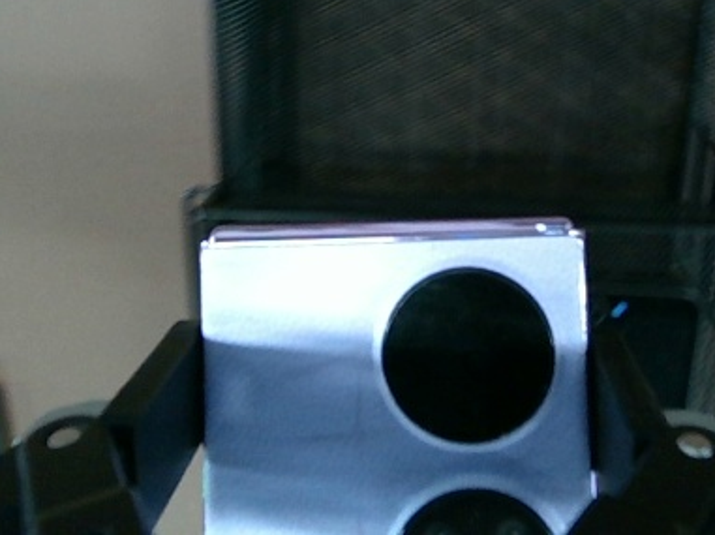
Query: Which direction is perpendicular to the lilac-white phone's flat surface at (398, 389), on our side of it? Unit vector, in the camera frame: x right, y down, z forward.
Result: [-0.18, 0.16, -0.97]
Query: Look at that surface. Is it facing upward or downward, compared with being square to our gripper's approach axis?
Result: Upward
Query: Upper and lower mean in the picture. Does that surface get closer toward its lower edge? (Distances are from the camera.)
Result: No
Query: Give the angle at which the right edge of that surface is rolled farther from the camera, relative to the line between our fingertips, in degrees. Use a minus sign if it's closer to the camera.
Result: -3
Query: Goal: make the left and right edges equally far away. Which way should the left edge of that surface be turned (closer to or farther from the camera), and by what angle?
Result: Turn it closer to the camera by 7 degrees
